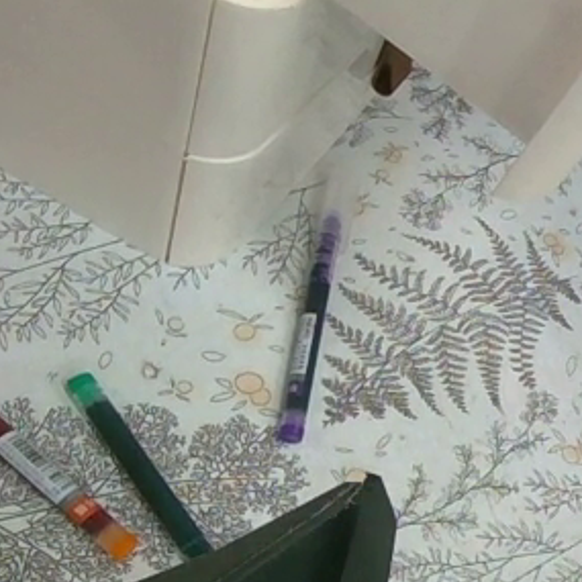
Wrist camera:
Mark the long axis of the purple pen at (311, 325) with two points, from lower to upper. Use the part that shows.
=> (288, 442) and (334, 209)
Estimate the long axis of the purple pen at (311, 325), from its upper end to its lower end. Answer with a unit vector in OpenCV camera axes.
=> [-0.18, 0.82, -0.54]
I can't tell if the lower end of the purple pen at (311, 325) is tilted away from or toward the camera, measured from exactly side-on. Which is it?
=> Toward
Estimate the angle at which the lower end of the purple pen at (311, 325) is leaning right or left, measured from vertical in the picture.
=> 11 deg left
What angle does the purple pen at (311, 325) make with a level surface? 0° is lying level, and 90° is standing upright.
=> 1 deg
